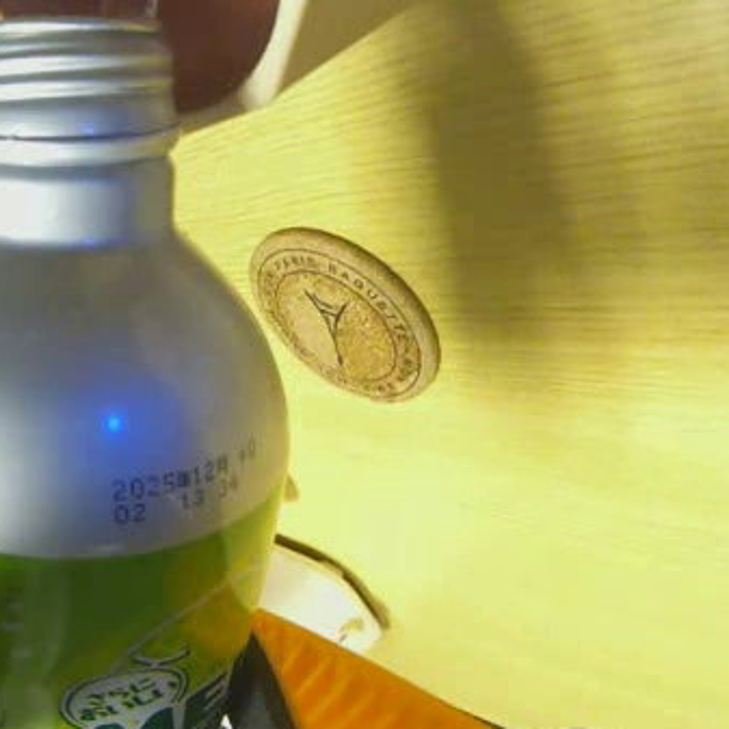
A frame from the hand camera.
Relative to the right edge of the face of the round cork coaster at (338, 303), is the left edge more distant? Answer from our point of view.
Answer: yep
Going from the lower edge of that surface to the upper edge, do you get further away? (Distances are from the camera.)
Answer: nope
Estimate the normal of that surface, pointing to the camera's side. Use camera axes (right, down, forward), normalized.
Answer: [-0.55, 0.58, -0.61]
